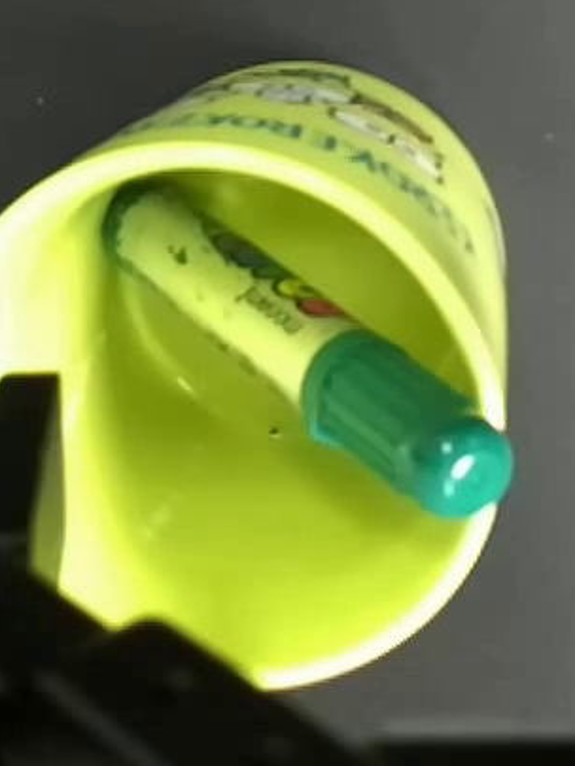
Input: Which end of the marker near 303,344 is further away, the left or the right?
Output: Left.
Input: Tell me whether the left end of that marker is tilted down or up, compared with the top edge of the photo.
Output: Up.
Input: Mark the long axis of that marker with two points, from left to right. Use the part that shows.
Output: 114,195 and 499,498
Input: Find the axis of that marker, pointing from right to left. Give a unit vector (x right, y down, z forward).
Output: (-0.47, -0.40, 0.78)
